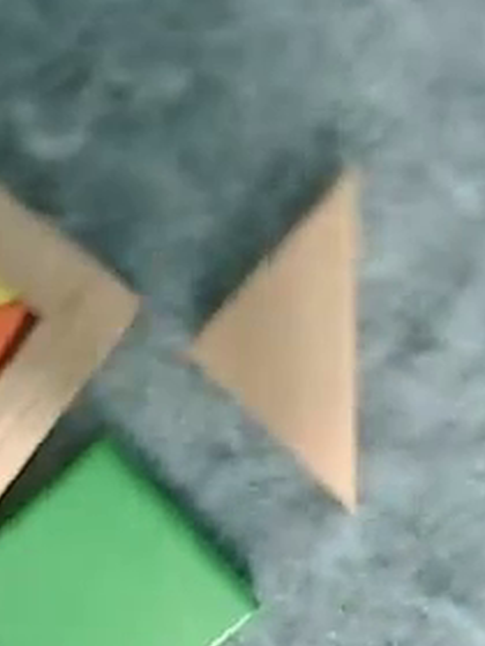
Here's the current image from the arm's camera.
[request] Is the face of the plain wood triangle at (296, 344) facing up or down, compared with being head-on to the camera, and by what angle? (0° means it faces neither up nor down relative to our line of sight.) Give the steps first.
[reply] Normal (right, down, forward): [-0.03, 0.09, -1.00]
Result: 7 deg down
